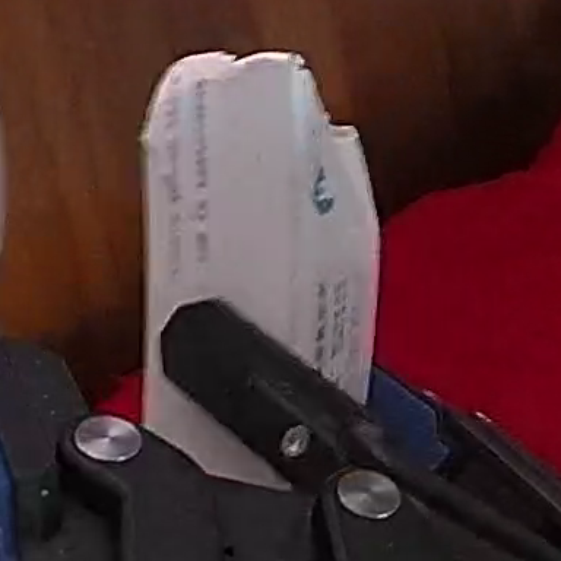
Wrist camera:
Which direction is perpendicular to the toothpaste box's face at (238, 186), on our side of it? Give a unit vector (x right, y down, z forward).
(-0.02, 0.29, -0.96)
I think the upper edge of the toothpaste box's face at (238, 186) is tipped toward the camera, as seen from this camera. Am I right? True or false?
true
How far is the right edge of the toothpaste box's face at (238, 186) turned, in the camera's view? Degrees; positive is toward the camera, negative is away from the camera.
4
